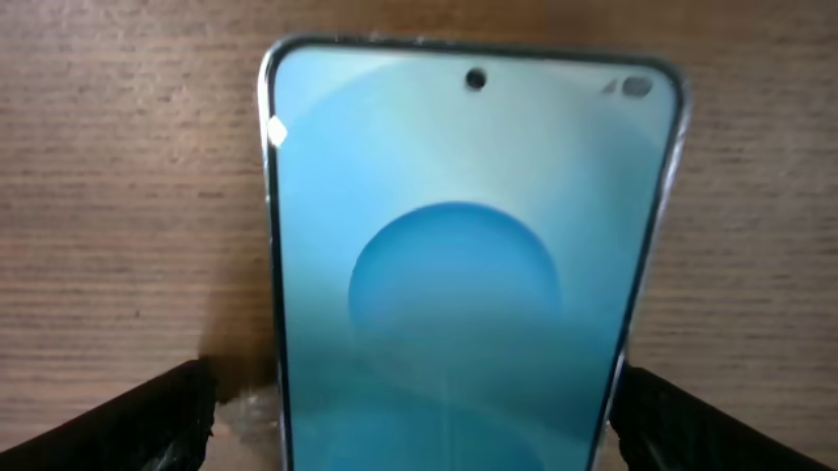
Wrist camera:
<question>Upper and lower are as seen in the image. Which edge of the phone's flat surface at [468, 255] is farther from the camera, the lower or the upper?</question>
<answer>lower</answer>
